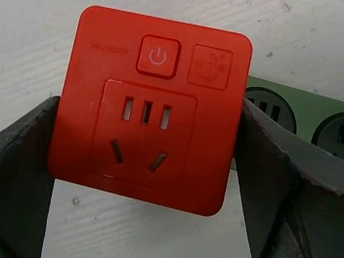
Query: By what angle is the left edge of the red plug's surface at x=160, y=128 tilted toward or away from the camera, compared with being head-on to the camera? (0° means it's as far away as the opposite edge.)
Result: 4° away.
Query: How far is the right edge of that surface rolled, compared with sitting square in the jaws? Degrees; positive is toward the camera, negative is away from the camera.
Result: 4
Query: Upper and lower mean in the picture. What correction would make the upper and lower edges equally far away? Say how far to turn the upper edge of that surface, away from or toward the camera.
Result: Turn it 8° away from the camera.
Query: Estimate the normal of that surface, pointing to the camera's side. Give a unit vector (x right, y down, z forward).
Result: x=-0.05, y=0.14, z=-0.99
